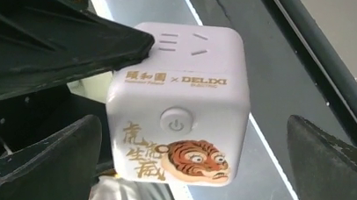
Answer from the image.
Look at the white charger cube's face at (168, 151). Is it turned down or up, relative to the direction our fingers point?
up
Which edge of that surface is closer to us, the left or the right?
right
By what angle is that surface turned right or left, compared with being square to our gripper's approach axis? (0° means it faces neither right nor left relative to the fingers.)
3 degrees left
